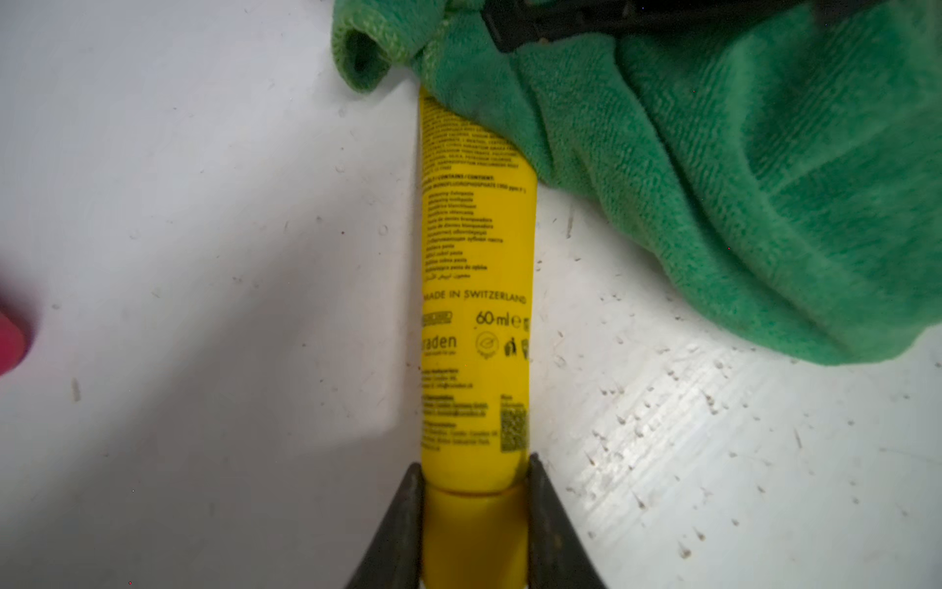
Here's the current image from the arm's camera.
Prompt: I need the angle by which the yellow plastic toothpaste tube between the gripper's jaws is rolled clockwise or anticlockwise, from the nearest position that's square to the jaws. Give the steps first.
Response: Ends: upper x=472, y=89; lower x=480, y=588
Axis, lower to upper (right, down, forward): [-0.01, -0.98, 0.18]
Fingers: [-0.01, -0.46, 0.89]
Result: 1° anticlockwise

